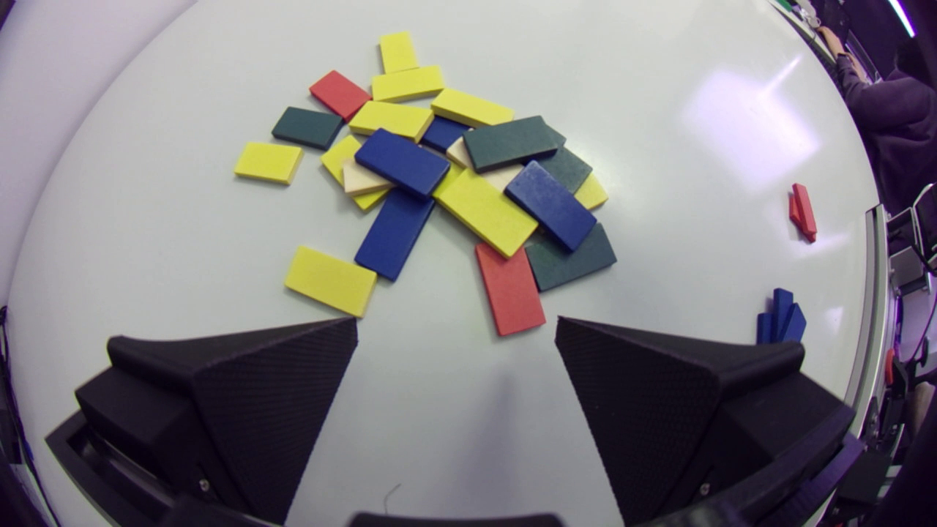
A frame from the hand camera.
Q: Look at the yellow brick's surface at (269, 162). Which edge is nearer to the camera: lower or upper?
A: The lower edge.
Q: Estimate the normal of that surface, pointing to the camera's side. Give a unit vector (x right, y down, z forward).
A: x=0.04, y=-0.23, z=-0.97
